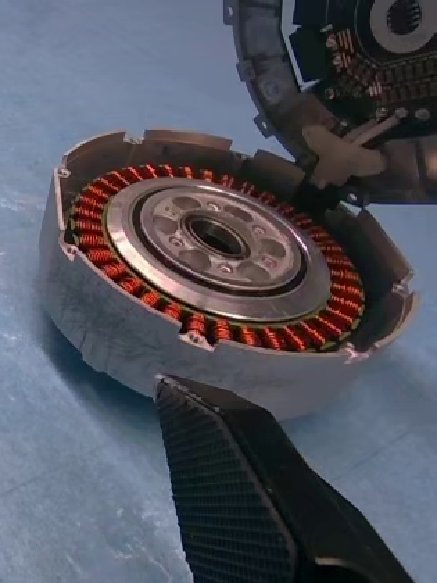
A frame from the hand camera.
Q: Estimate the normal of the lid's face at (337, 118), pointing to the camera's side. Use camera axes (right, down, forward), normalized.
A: (-0.67, 0.38, -0.64)
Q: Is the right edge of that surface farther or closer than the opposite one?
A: closer
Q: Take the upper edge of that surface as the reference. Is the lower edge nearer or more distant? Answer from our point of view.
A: more distant
